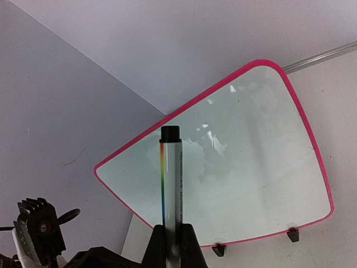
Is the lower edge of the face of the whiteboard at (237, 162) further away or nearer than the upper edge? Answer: further away
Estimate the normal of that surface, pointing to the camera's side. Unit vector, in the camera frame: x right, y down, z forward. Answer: (-0.30, 0.52, -0.80)
